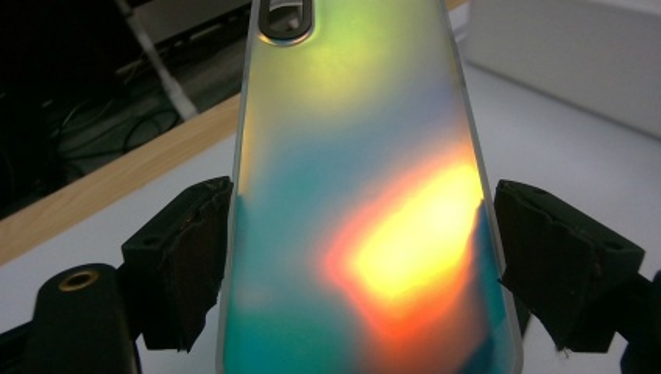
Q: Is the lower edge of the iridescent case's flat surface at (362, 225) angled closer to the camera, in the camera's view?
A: Yes.
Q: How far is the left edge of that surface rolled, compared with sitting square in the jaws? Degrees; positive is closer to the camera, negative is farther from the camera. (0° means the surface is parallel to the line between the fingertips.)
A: -7
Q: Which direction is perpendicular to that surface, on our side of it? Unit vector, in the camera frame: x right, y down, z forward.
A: (-0.13, -0.26, -0.96)
